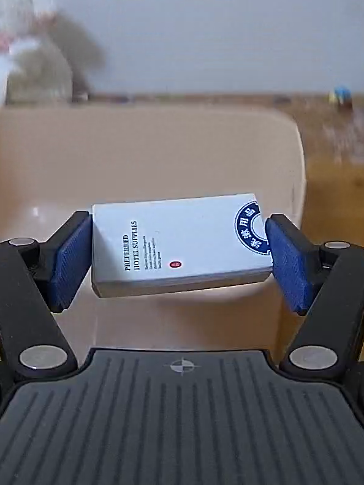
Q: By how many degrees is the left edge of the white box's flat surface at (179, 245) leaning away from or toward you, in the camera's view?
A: toward me by 3 degrees
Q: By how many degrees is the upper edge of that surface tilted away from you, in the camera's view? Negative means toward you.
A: 23
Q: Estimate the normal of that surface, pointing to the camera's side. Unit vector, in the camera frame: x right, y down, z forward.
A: (0.05, -0.39, -0.92)
